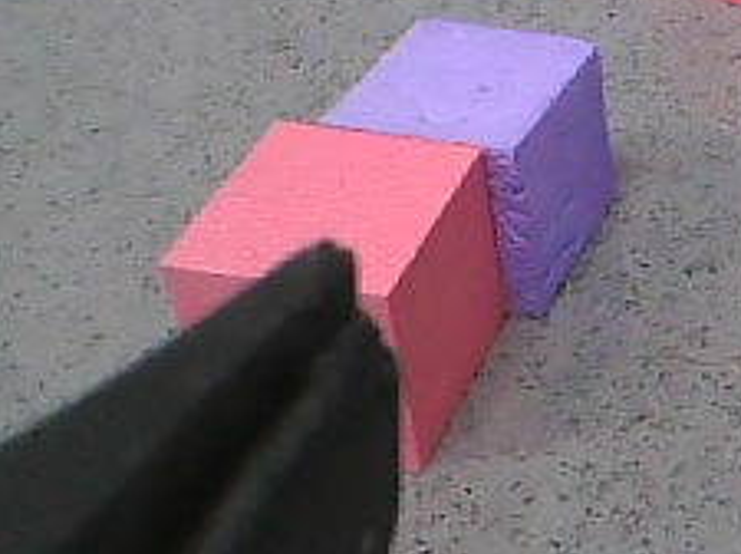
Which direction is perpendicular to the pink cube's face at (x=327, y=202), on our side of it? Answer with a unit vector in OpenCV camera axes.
(-0.17, -0.75, -0.64)
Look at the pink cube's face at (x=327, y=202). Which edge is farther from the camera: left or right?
left
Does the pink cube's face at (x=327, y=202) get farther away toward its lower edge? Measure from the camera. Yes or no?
no
